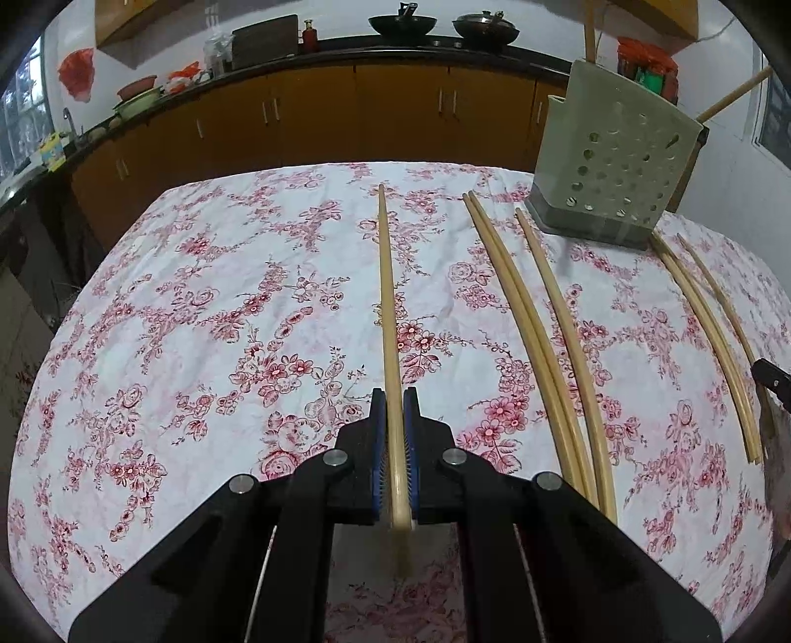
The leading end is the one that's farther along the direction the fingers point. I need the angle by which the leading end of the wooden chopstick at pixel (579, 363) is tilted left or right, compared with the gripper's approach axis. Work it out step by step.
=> Ends: upper (516, 208); lower (608, 526)
Axis, lower to upper (right, down, forward): (0.05, -0.78, 0.62)
Fingers: (-0.01, -0.26, 0.96)
Result: right by 4 deg
